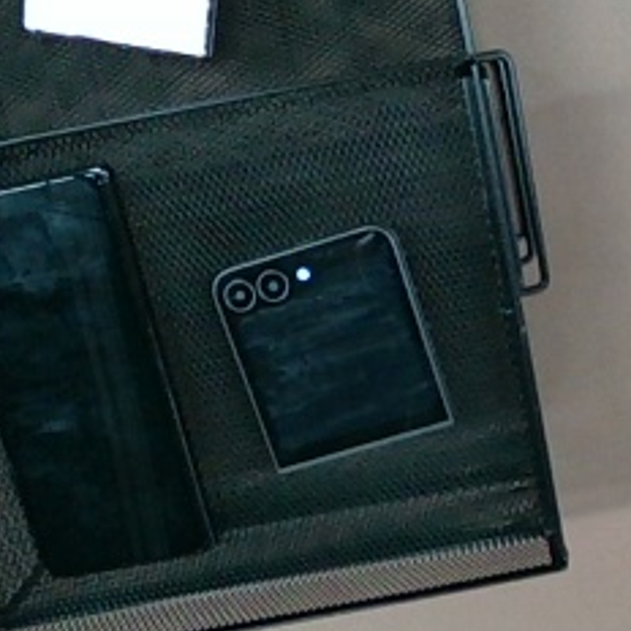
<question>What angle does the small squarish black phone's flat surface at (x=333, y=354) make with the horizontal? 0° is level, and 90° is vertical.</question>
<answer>3 deg.</answer>
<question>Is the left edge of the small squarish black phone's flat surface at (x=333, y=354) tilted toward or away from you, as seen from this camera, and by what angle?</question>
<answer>8 deg away.</answer>
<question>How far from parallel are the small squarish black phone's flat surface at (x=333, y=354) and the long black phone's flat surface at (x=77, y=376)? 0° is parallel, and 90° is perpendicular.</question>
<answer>3 deg.</answer>
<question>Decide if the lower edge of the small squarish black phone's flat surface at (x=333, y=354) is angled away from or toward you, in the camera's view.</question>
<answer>Away.</answer>
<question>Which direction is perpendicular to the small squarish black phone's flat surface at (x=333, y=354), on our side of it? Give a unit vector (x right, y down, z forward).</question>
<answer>(-0.15, 0.19, -0.97)</answer>
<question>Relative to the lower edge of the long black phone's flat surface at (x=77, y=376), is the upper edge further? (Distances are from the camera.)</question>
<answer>No.</answer>
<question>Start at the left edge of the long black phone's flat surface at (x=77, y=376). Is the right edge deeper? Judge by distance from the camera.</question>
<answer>No.</answer>
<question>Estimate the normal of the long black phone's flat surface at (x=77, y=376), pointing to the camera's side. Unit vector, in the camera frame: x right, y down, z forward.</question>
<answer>(-0.13, 0.24, -0.96)</answer>
